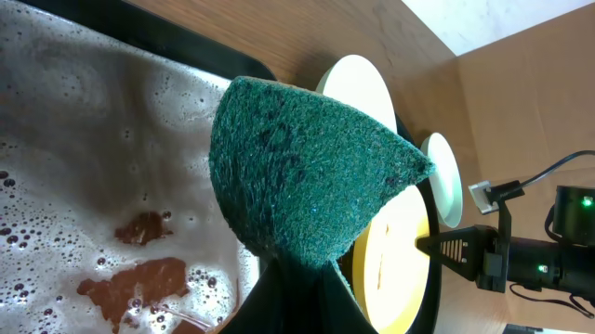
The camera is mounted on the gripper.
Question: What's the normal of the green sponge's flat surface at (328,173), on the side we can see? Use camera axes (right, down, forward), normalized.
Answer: x=0.16, y=-0.11, z=-0.98

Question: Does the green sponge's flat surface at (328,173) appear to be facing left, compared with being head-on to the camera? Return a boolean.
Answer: False

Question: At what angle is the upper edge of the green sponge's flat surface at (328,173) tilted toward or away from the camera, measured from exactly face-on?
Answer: 5 degrees away.

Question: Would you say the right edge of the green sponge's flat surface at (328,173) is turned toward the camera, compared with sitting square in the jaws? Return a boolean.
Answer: False

